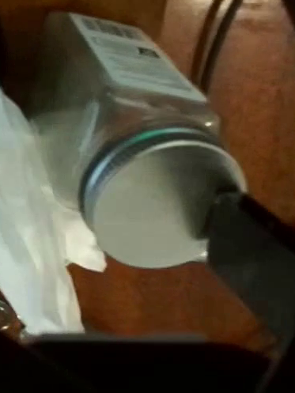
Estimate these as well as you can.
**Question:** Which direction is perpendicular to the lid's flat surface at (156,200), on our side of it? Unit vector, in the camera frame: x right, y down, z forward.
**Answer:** x=0.28, y=0.55, z=-0.79

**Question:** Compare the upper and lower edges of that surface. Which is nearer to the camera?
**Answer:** upper

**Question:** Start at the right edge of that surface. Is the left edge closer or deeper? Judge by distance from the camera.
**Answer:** closer

